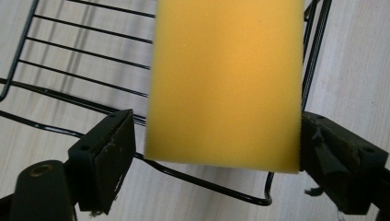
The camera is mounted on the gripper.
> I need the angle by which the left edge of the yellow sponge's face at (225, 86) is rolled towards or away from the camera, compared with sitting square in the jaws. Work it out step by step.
Normal (right, down, forward): x=-0.05, y=-0.06, z=-1.00
Line between the fingertips: x=1.00, y=0.00, z=0.00
Result: 3° away from the camera
